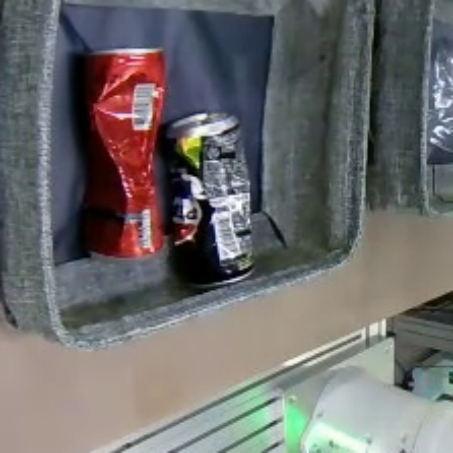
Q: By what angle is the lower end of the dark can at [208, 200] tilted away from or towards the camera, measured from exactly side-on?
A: away by 16°
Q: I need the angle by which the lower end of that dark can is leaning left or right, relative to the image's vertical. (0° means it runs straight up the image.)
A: right by 5°
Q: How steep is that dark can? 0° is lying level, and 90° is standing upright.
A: 0°
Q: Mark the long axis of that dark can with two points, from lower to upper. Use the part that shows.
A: [218, 286] and [202, 114]
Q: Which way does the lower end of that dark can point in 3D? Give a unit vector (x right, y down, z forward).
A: [0.11, 0.95, 0.30]
